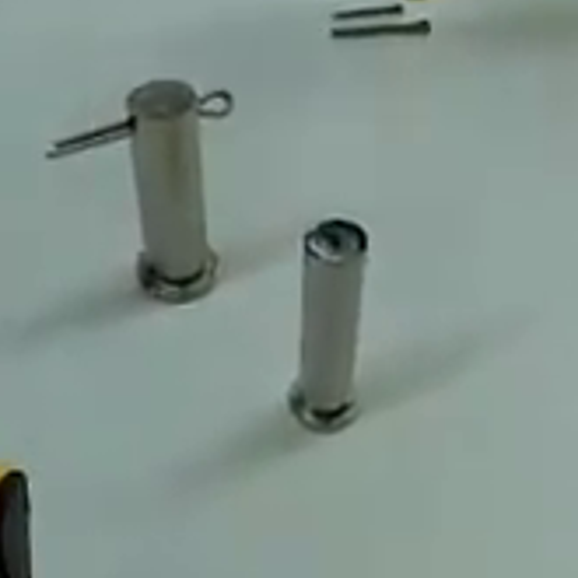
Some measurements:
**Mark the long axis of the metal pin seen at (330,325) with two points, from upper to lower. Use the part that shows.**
(337,218) and (324,432)

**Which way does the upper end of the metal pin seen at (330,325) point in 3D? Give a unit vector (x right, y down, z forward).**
(0.01, -0.66, -0.75)

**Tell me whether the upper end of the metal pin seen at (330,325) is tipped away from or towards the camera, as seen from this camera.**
Towards.

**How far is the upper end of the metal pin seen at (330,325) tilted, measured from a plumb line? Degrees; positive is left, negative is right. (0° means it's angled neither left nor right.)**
1

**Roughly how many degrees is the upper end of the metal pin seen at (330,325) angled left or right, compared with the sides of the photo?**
4 deg right.

